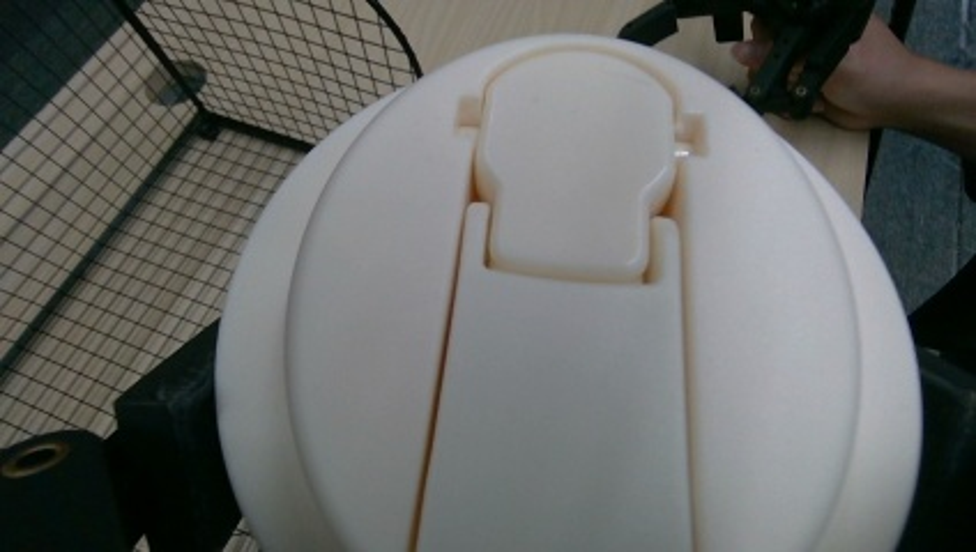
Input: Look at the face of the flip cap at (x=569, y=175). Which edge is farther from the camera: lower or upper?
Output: The upper edge.
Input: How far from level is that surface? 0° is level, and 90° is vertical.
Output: 2°.
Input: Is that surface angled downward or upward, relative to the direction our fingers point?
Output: Upward.
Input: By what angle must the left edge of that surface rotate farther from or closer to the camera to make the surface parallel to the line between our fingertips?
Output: Turn it closer to the camera by 4°.
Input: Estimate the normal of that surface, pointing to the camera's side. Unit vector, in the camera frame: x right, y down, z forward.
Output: x=-0.07, y=-0.43, z=-0.90
